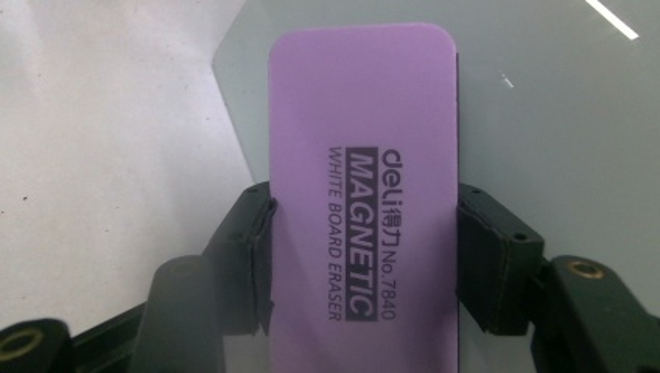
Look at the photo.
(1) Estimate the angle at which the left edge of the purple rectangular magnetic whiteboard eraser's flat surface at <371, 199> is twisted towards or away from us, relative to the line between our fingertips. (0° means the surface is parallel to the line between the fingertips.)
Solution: away by 5°
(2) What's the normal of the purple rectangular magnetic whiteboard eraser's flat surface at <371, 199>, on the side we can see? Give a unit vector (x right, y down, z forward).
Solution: [-0.08, -0.03, -1.00]
